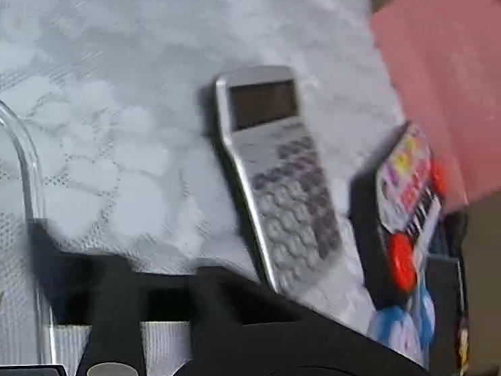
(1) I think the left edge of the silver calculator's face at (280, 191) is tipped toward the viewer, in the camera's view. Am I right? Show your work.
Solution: Normal (right, down, forward): [0.79, -0.25, -0.56]
Result: yes
